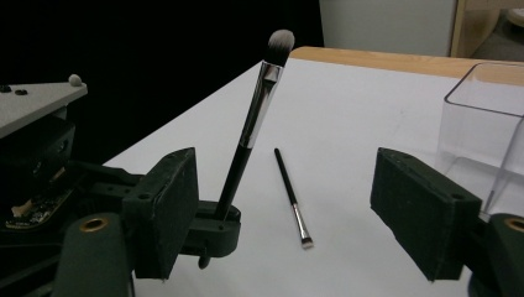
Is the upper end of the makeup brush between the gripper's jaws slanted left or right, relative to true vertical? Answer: right
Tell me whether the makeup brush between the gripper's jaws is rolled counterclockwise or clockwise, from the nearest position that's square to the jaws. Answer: clockwise
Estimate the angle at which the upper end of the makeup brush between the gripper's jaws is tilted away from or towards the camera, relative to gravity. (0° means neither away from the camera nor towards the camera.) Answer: 2° towards the camera
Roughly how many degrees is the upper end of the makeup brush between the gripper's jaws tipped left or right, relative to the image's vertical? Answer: 20° right
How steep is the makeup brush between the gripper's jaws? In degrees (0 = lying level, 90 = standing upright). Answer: 53°
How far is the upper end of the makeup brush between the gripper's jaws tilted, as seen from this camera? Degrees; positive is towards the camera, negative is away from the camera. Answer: 29
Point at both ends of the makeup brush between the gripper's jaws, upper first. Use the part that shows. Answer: (286,29) and (218,219)
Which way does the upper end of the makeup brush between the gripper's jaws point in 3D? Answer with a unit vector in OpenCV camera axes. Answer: (0.32, -0.82, -0.48)
